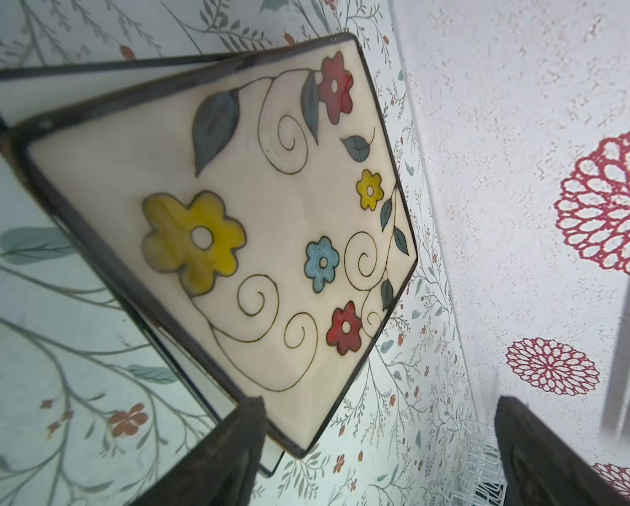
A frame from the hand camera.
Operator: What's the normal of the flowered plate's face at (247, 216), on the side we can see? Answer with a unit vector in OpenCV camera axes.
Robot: x=0.71, y=0.06, z=-0.71
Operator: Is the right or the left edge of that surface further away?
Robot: the right edge
